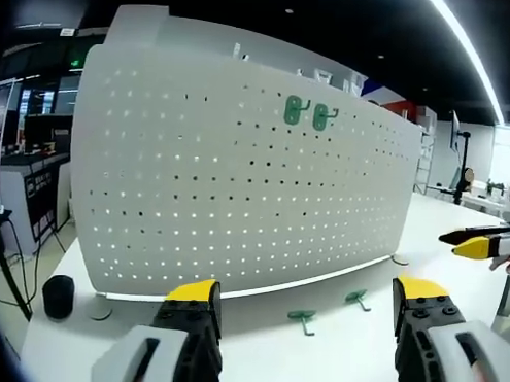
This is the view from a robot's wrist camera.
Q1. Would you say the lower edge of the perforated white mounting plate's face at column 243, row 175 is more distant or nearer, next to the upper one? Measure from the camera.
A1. more distant

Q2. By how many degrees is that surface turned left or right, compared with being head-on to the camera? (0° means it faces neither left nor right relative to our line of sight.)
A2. right by 16 degrees

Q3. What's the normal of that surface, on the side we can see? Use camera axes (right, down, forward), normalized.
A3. x=0.33, y=0.25, z=-0.91

